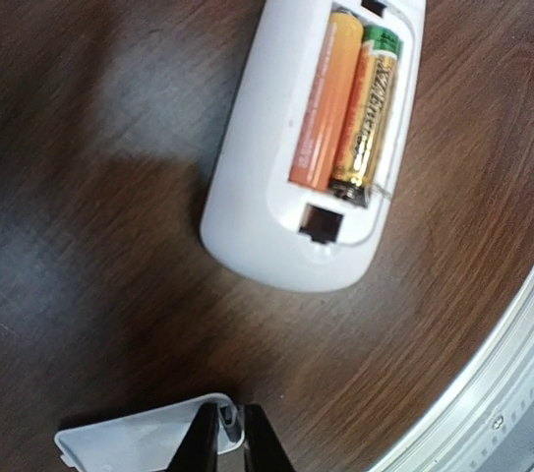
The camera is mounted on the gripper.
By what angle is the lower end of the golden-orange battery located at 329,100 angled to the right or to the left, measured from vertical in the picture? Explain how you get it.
Ends: lower 305,186; upper 349,13
Result: 14° to the left
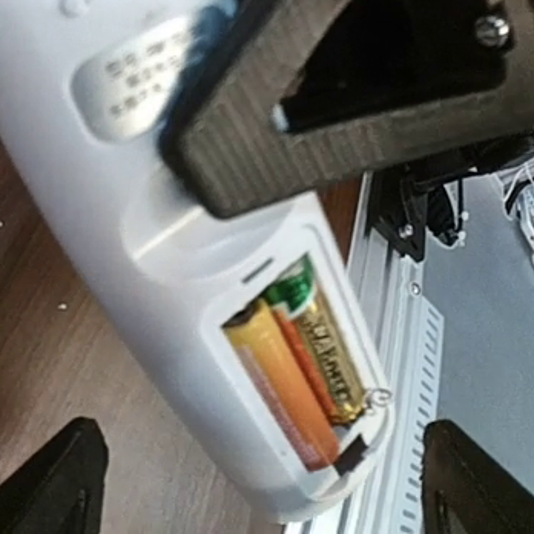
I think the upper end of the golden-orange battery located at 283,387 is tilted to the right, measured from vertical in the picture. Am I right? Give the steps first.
Ends: upper 240,308; lower 327,465
Result: Nope
